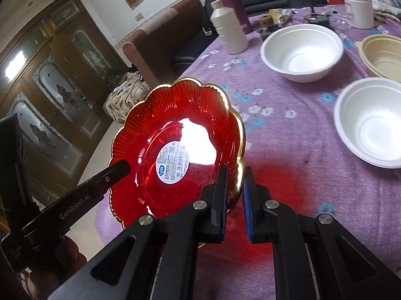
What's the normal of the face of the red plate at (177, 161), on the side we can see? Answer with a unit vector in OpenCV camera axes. x=-0.51, y=-0.25, z=-0.82
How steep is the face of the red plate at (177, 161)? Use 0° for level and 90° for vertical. 17°
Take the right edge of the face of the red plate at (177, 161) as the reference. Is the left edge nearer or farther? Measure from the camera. farther
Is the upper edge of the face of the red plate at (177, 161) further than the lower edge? yes
